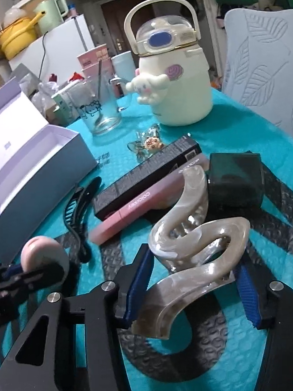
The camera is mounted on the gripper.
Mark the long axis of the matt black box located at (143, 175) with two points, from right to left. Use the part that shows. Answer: (196, 140) and (94, 213)
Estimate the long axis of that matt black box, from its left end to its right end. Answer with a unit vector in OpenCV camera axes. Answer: x=0.81, y=-0.58, z=-0.11
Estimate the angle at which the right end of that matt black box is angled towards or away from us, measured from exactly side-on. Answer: Towards by 4°.
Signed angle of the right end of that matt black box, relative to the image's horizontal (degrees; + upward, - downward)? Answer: 36
